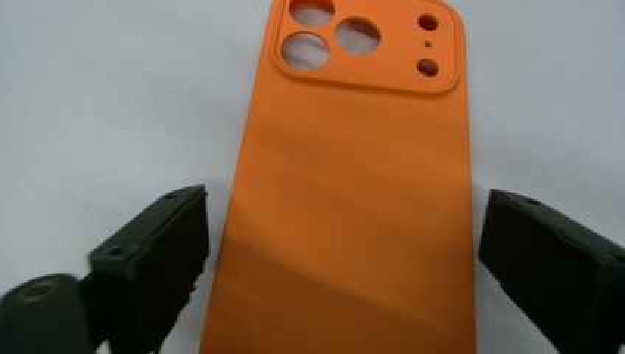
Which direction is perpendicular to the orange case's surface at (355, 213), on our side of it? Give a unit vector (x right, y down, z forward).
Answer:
[0.05, -0.28, -0.96]
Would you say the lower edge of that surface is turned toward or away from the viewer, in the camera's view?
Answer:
toward the viewer
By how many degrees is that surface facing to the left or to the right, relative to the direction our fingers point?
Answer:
3° to the right
